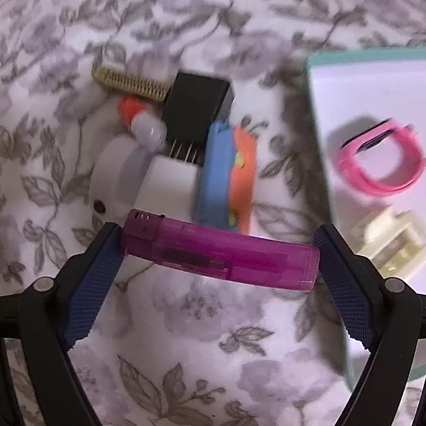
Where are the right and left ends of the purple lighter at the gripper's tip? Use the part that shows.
(x=318, y=272) and (x=123, y=229)
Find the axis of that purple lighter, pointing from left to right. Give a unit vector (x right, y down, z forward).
[0.97, 0.22, -0.10]
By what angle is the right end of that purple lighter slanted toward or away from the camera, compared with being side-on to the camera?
toward by 3°
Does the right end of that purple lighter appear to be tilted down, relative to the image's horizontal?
yes
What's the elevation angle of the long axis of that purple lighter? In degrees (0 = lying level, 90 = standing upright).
6°
